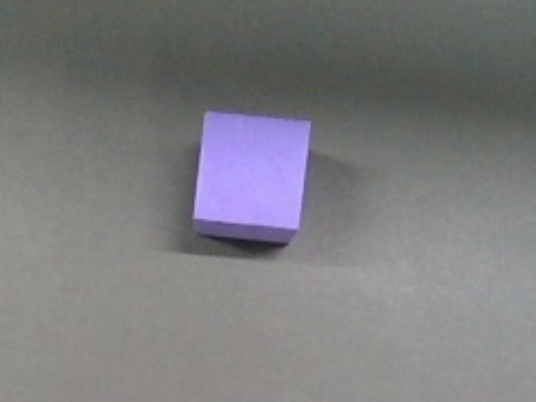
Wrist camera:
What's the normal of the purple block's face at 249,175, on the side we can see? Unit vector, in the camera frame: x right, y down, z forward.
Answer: [0.05, -0.17, -0.98]
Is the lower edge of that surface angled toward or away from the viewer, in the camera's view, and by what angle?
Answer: toward the viewer by 11 deg
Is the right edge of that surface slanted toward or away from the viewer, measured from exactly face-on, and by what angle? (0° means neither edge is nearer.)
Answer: away from the viewer by 2 deg
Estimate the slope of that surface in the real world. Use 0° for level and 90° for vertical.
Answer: 1 deg
